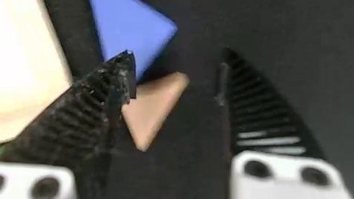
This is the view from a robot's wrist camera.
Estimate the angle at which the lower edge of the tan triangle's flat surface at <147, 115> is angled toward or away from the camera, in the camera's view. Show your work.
Normal (right, down, forward): [0.20, 0.60, -0.78]
Result: 40 degrees away.
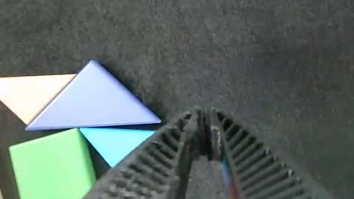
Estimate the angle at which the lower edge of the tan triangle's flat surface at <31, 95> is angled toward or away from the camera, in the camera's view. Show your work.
Normal (right, down, forward): [-0.17, -0.01, -0.99]
Result: 2 degrees toward.
